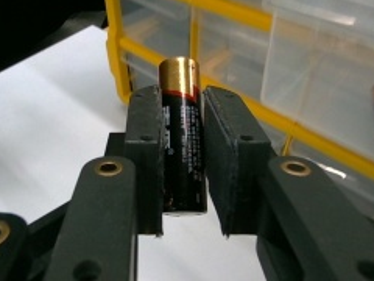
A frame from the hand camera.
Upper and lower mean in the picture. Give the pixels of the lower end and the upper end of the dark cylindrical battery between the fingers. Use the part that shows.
187,214 and 181,58
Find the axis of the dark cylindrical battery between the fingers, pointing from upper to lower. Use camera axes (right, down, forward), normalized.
[0.04, 0.99, -0.14]
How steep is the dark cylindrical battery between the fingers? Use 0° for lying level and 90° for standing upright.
34 deg.
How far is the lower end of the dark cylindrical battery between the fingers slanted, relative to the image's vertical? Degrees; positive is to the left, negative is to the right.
-2
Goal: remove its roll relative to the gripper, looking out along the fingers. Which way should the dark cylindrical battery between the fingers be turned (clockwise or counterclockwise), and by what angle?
Turn it 1 deg clockwise.
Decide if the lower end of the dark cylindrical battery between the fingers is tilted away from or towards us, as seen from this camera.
Towards us.
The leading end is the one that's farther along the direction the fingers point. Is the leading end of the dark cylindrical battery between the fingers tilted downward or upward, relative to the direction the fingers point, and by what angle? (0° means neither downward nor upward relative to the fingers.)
56 deg upward.
